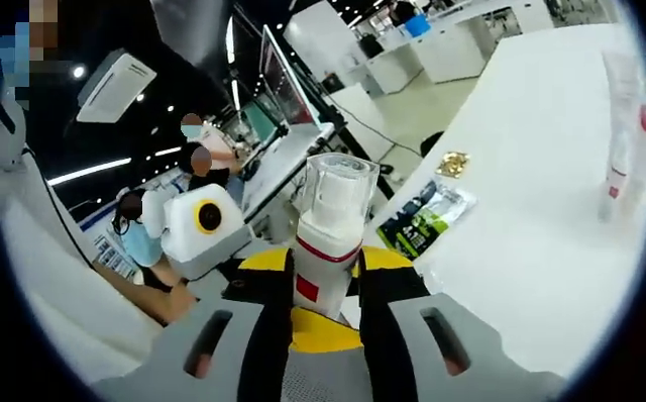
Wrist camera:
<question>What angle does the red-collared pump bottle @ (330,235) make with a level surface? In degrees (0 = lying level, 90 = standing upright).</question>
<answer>45 degrees</answer>
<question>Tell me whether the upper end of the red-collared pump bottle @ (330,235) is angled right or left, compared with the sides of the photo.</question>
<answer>right</answer>
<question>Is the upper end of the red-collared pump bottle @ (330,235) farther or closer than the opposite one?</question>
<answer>closer</answer>
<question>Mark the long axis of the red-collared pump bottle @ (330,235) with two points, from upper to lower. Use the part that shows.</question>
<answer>(343,154) and (314,315)</answer>
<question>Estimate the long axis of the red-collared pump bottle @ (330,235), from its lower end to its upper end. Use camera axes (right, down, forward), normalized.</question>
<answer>(0.13, -0.91, -0.40)</answer>
